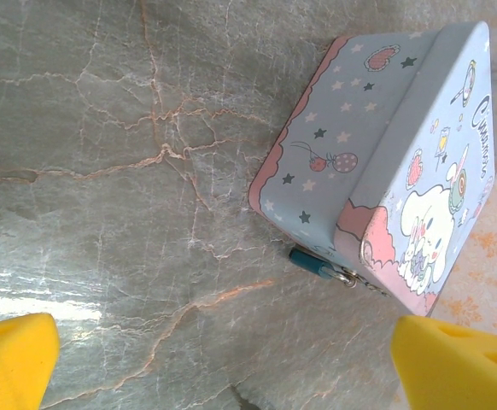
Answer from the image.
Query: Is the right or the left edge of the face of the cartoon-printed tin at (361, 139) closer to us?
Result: the right edge
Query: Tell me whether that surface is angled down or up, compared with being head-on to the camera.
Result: up
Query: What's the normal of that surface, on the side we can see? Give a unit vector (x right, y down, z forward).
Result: (-0.55, -0.42, -0.73)
